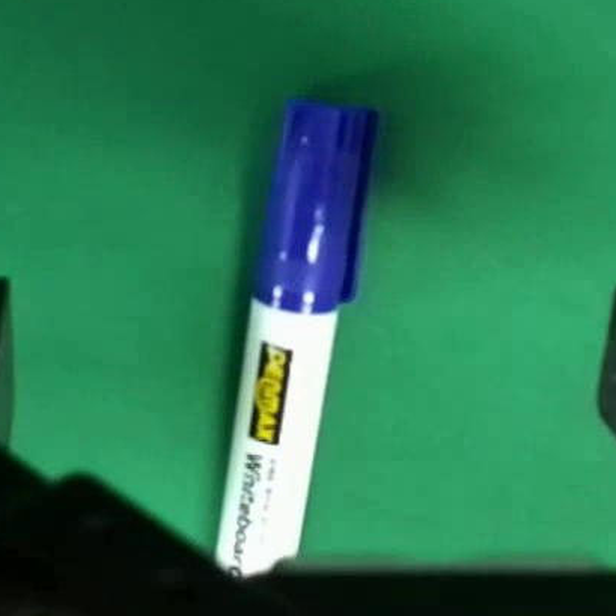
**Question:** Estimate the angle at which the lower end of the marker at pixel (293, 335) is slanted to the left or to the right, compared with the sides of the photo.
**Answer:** Left by 11 degrees

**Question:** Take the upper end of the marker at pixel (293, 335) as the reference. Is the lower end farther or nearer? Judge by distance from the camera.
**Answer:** Farther

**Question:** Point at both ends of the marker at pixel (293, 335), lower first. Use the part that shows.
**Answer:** (246, 577) and (338, 104)

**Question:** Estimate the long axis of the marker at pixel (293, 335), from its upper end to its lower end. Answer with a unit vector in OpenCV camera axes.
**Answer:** x=-0.19, y=0.94, z=0.30

